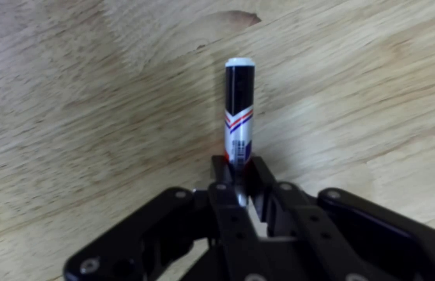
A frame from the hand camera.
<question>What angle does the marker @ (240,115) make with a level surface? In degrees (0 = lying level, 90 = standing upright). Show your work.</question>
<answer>Ends: upper (242,57); lower (237,170)
Axis, lower to upper (right, down, forward): x=0.02, y=-0.98, z=-0.18
Up: x=0.10, y=0.12, z=-0.99
Result: 4 degrees</answer>
